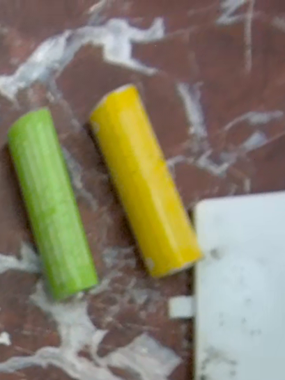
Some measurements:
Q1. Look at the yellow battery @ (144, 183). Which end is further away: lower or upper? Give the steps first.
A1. Ends: upper (111, 91); lower (175, 271)
Axis, lower to upper (right, down, forward): [-0.39, -0.90, 0.18]
Result: the upper end

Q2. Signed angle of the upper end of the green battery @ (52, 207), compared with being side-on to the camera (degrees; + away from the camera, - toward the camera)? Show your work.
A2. Ends: upper (25, 114); lower (77, 294)
Axis, lower to upper (right, down, forward): [-0.35, -0.91, 0.23]
Result: 15

